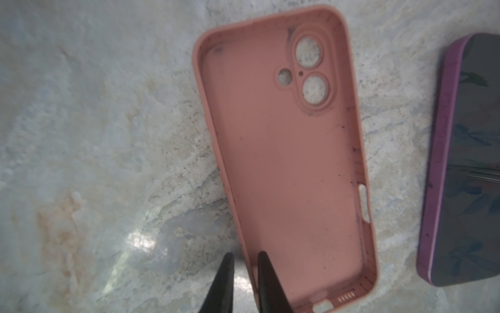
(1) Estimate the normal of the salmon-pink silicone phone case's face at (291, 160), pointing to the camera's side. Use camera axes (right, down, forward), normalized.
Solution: (0.17, 0.10, -0.98)
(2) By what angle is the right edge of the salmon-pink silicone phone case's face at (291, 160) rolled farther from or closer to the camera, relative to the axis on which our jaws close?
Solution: 8 deg farther
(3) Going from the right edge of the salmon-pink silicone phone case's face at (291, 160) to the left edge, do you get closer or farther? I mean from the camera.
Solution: closer
